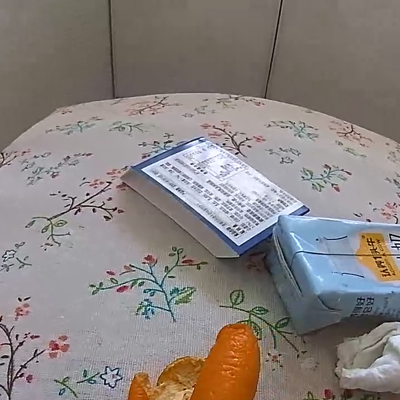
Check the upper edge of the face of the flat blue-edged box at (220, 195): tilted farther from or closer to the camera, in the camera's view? farther
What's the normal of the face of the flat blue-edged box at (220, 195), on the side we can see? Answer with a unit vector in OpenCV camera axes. x=0.04, y=-0.74, z=-0.67
